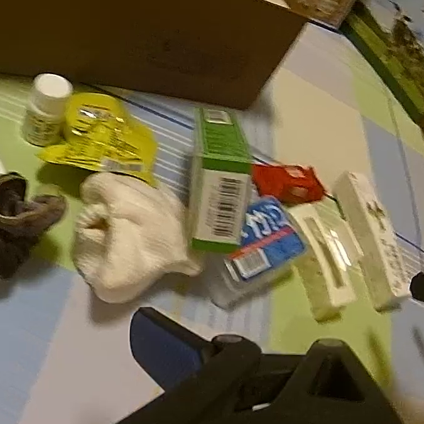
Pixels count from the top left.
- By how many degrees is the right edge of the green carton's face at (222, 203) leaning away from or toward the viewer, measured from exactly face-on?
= away by 4 degrees
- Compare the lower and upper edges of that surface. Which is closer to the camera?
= upper
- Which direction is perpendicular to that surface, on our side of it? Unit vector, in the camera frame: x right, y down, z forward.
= x=0.05, y=0.41, z=-0.91
